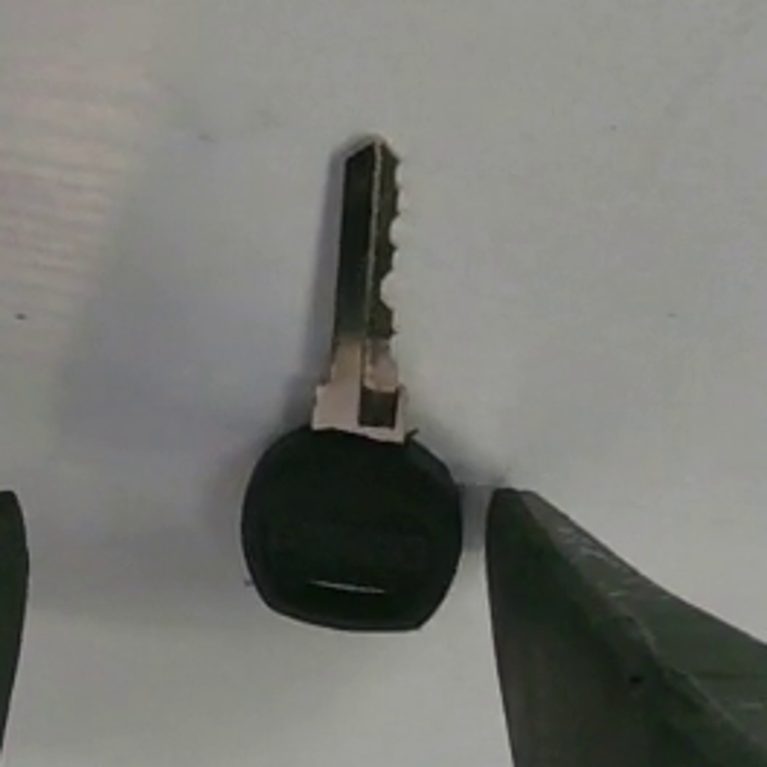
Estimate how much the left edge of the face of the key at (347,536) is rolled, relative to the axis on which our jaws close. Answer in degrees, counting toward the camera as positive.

-11

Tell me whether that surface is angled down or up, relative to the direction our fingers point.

up

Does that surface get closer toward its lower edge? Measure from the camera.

nope

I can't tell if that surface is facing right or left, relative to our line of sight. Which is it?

left

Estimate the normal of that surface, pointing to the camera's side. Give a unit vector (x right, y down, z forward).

[-0.11, 0.40, -0.91]

